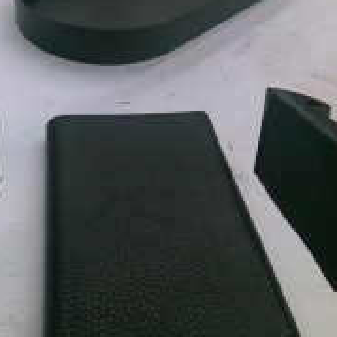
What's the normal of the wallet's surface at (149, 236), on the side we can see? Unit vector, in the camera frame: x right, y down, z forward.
x=0.14, y=-0.65, z=-0.75
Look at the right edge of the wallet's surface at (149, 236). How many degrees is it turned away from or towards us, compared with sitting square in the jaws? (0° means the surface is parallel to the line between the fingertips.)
1° away
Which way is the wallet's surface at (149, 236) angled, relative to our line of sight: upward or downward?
up
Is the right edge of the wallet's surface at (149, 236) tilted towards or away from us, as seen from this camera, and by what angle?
8° away
